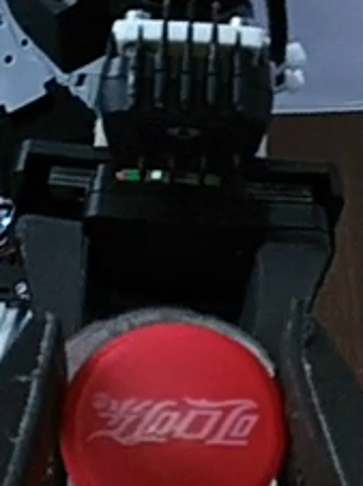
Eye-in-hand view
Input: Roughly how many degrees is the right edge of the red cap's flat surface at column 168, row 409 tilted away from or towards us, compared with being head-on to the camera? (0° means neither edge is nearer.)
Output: 0 deg
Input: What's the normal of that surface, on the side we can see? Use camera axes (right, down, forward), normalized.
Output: [0.02, -0.26, -0.96]
